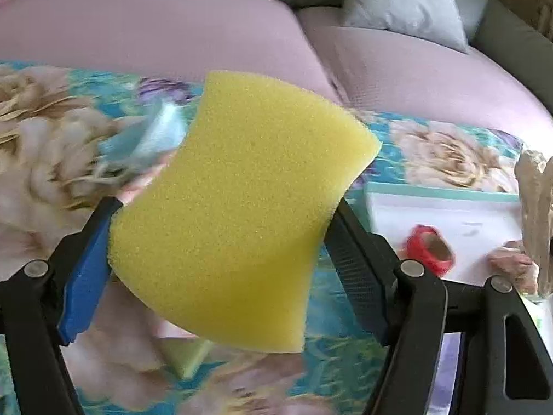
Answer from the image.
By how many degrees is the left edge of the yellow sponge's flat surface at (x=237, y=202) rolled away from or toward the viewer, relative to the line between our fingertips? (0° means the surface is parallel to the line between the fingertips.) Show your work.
Normal (right, down, forward): (0.16, -0.28, -0.95)
Line between the fingertips: (0.98, -0.02, 0.18)
Result: 0 degrees
